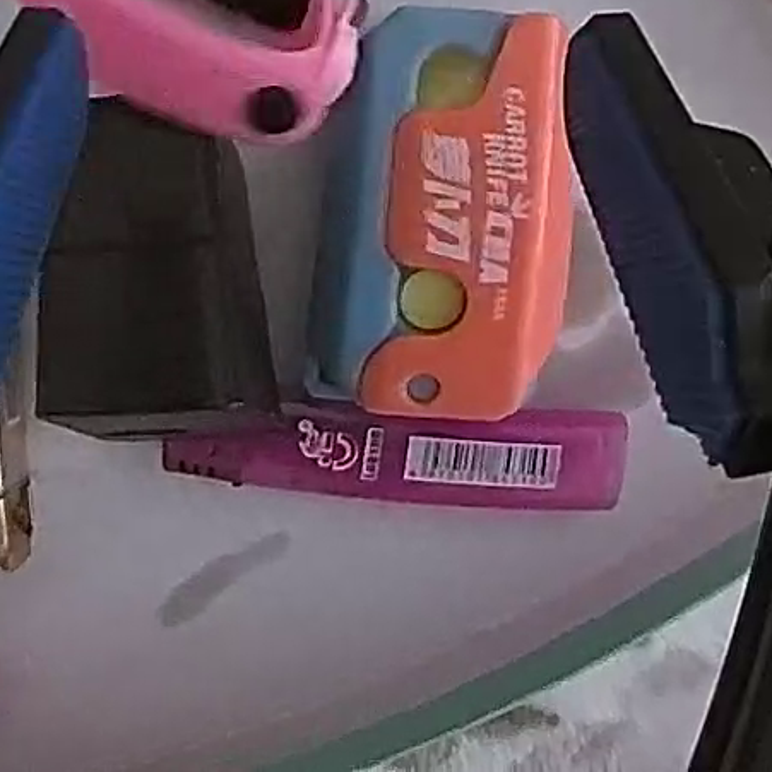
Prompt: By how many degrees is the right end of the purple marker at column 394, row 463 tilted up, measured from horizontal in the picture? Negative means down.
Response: -3

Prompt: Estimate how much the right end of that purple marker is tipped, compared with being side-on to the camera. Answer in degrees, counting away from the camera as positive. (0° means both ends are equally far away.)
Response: 2

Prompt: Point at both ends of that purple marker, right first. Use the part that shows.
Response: column 627, row 465 and column 162, row 438

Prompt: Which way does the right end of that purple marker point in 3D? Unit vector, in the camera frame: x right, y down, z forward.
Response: (1.00, 0.08, 0.02)

